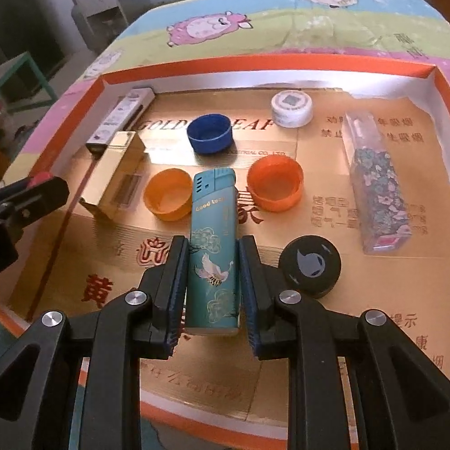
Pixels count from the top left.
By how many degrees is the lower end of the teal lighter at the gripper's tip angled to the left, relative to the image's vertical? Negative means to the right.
2
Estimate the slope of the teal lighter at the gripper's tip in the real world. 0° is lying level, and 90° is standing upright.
1°
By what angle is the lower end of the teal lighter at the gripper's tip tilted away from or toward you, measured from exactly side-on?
toward me by 24°
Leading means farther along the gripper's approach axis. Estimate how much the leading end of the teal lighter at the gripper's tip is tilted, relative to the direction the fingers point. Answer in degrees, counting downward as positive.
-37
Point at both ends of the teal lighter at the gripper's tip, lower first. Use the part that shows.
(210, 335) and (216, 167)
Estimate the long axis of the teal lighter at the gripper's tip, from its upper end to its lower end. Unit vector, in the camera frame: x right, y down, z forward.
[-0.01, 0.89, -0.46]
